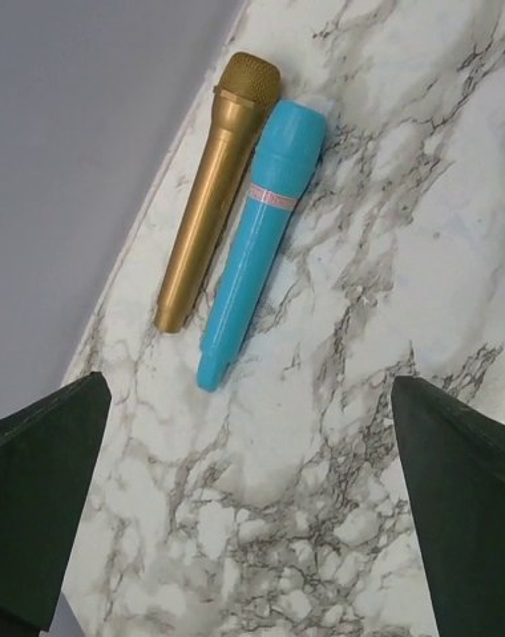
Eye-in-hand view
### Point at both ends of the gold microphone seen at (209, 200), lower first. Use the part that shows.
(165, 331) and (259, 58)

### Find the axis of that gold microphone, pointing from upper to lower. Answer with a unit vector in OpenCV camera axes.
(-0.35, 0.84, 0.40)

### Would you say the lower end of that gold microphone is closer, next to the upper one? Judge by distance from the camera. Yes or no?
no

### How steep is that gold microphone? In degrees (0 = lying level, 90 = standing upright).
4°

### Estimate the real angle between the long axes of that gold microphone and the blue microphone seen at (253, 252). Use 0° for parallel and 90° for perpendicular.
5°

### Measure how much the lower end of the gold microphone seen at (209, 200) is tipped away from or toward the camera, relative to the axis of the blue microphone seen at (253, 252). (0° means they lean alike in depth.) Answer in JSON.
{"direction": "away", "degrees": 4}

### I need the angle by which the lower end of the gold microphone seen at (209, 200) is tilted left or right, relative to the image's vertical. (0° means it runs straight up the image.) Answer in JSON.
{"direction": "left", "degrees": 19}

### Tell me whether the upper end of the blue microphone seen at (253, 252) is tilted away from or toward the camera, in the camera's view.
toward

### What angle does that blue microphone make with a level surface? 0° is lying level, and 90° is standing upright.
3°

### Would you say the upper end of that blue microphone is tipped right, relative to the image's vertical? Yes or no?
yes

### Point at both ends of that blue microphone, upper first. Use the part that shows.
(304, 106) and (205, 389)

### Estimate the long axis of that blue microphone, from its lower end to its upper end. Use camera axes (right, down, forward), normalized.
(0.32, -0.88, -0.34)

